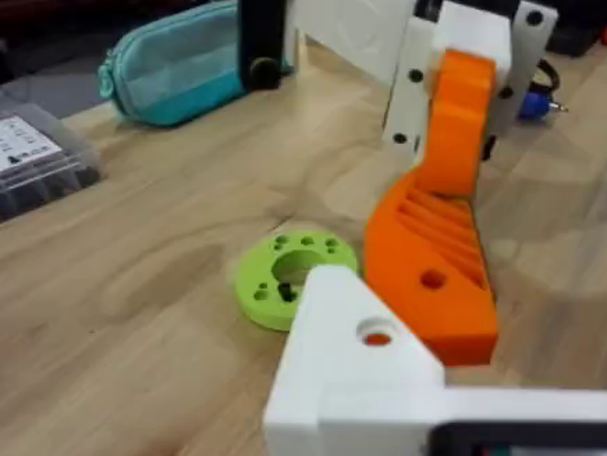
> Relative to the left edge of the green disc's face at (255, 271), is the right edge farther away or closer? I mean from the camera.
closer
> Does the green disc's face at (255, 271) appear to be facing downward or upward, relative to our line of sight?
upward
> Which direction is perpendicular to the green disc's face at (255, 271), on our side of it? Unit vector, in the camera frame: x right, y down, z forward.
(-0.10, -0.77, -0.63)
